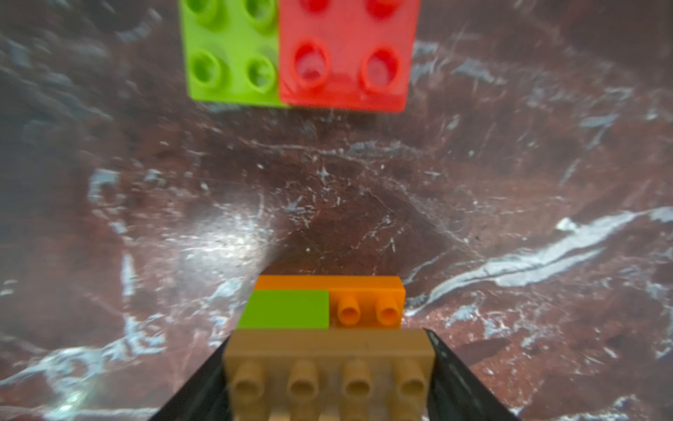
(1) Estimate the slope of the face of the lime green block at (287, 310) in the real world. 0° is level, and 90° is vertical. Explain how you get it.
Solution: Normal (right, down, forward): (0.00, -0.90, -0.44)
Up: (0.03, 0.33, -0.94)
Result: 83°
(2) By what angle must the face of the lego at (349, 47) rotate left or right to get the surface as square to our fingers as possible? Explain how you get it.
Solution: Normal (right, down, forward): (0.01, 0.32, -0.95)
Fingers: (-0.01, -0.46, 0.89)
Result: 0°
